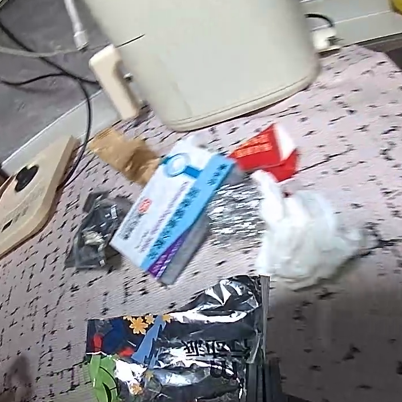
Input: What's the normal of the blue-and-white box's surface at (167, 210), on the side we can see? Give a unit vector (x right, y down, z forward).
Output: (-0.46, -0.43, -0.78)
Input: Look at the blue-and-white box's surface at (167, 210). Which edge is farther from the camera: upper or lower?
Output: The upper edge
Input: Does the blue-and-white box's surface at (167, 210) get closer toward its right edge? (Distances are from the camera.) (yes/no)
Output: Yes
